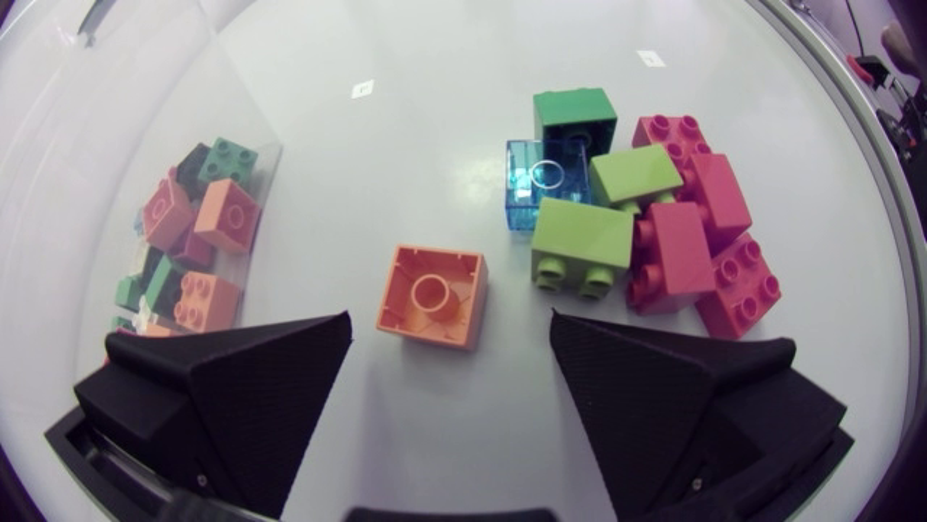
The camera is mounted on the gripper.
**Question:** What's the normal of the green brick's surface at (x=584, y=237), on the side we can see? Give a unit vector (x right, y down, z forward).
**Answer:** [-0.17, -0.36, -0.92]

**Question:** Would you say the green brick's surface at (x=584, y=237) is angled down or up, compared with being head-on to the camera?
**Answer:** Up.

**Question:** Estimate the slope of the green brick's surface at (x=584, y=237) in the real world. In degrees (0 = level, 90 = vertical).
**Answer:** 1°.

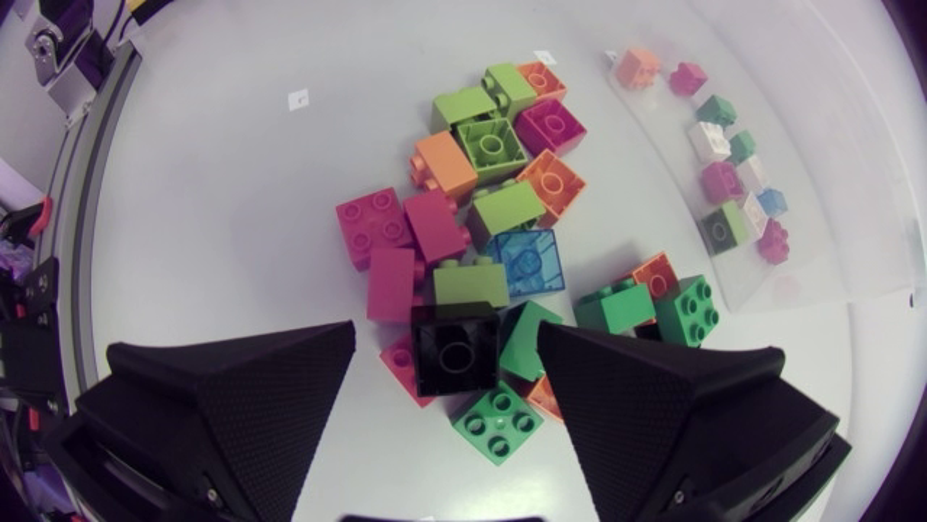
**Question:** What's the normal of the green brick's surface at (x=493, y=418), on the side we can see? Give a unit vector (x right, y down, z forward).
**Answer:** [0.14, -0.27, -0.95]

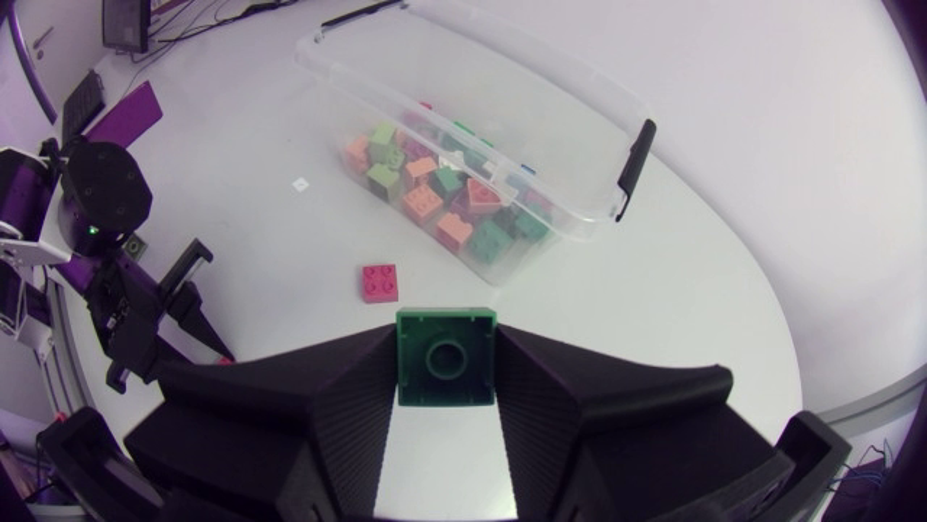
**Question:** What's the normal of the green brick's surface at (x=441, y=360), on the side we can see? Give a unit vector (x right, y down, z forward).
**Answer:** [0.04, -0.04, -1.00]

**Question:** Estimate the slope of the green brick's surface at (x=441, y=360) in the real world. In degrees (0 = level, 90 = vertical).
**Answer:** 24°.

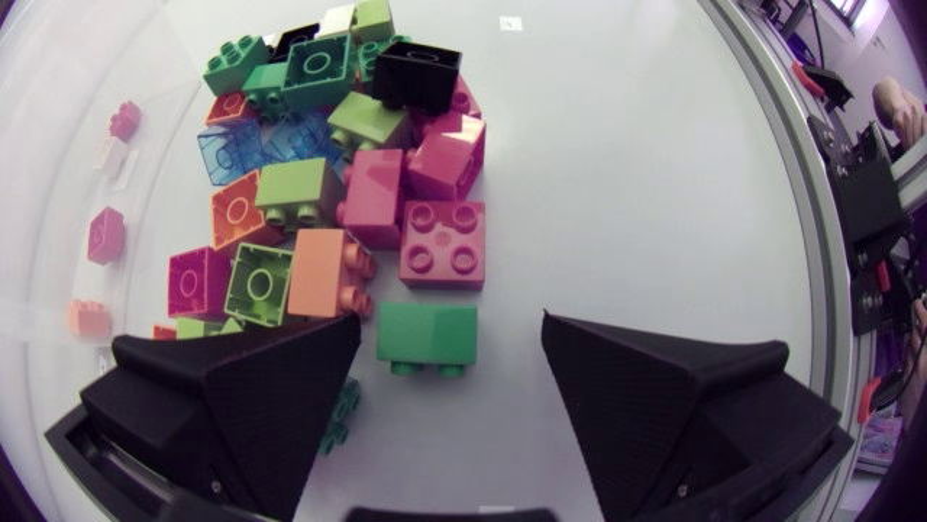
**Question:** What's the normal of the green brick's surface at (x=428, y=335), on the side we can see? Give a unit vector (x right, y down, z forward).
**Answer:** [-0.01, -0.24, -0.97]

